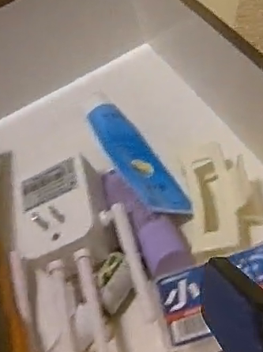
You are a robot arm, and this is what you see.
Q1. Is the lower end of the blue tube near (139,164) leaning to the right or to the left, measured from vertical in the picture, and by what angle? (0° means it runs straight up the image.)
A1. to the right by 38 degrees

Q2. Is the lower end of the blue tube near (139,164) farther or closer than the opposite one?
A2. closer

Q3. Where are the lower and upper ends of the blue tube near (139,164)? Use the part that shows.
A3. (184,221) and (94,107)

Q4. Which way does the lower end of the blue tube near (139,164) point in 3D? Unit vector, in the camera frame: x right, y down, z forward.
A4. (0.52, 0.67, -0.53)

